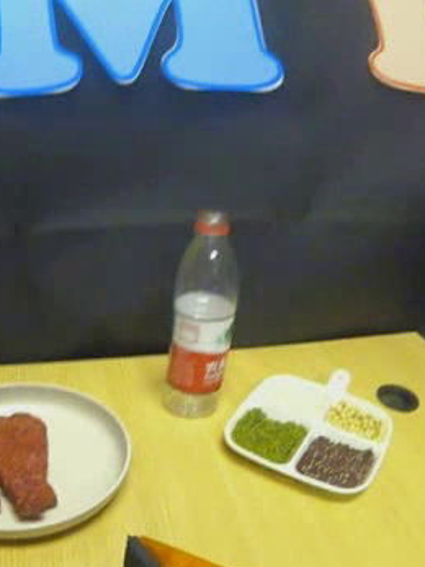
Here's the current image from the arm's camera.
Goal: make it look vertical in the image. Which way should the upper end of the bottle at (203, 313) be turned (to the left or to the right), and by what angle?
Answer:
turn it left by 6°
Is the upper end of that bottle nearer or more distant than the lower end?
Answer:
nearer
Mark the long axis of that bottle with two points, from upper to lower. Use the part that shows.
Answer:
(210, 209) and (189, 417)
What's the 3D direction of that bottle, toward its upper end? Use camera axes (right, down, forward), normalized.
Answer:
[0.09, -0.98, -0.16]
